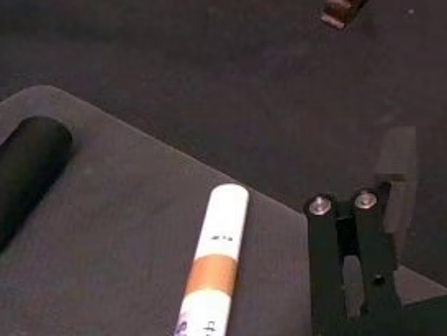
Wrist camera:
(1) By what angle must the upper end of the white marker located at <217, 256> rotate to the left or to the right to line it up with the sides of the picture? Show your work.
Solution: Ends: upper <232, 184>; lower <200, 335>
Result: turn it to the left by 12 degrees
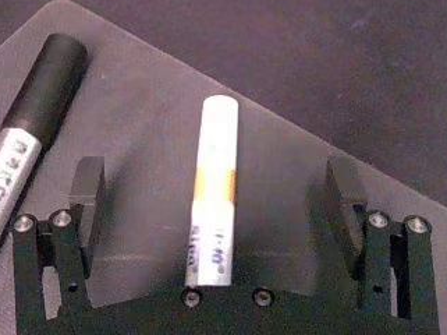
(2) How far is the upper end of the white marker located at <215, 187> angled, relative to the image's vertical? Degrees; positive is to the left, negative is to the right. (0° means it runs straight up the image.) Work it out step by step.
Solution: Ends: upper <222, 95>; lower <206, 288>
Result: -5
